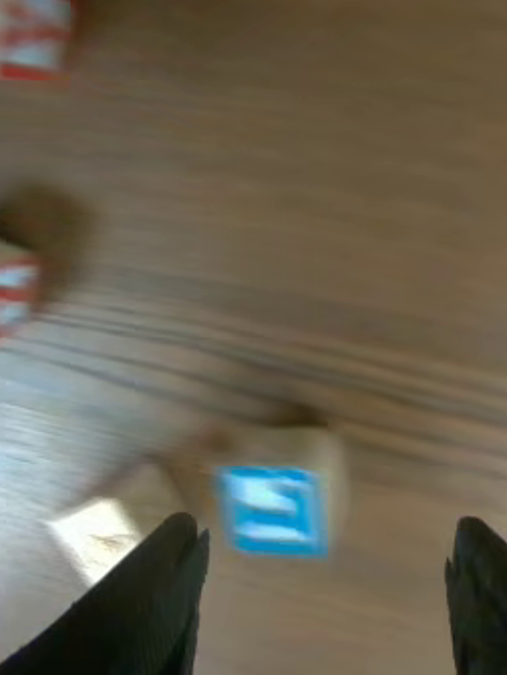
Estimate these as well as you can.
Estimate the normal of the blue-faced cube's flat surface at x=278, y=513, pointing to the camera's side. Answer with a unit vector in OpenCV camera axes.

x=-0.31, y=0.29, z=-0.91

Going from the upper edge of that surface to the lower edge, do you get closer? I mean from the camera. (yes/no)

No.

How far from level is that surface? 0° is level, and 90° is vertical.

2°.

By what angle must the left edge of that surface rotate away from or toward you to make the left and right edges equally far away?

Turn it 18° toward me.

